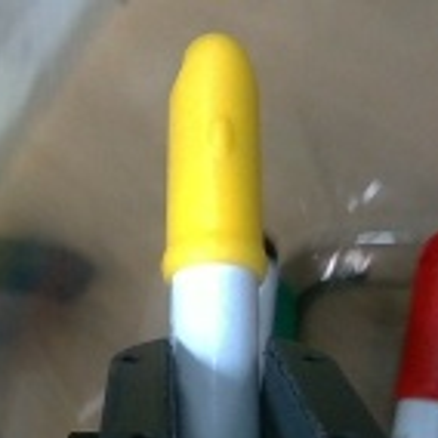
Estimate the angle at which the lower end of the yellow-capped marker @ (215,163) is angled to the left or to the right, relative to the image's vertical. Left by 1 deg.
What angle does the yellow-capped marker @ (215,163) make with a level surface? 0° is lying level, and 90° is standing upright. 2 deg.
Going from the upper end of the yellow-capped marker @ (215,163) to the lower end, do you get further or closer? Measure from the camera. Closer.
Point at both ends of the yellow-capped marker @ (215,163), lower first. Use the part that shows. (213,281) and (217,32)
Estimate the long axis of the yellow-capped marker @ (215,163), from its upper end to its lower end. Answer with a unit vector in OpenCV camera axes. (0.00, 0.90, -0.44)
